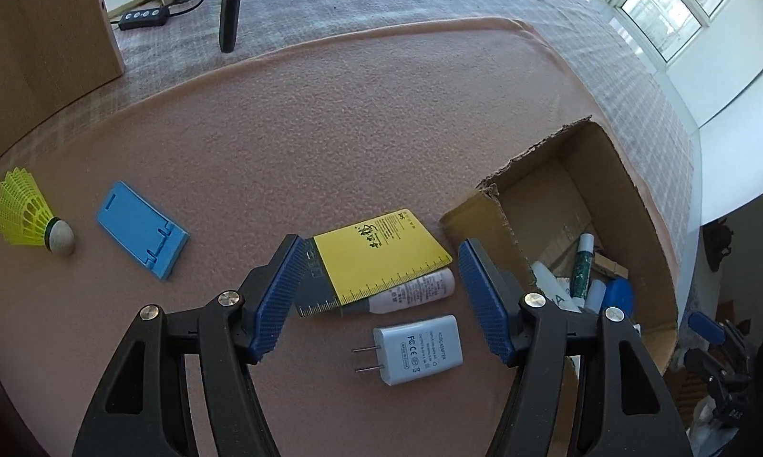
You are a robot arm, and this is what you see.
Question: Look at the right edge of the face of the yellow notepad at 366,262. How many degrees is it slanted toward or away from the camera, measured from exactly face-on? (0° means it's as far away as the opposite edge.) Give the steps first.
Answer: Normal (right, down, forward): x=0.12, y=-0.57, z=-0.81
Result: 5 degrees away

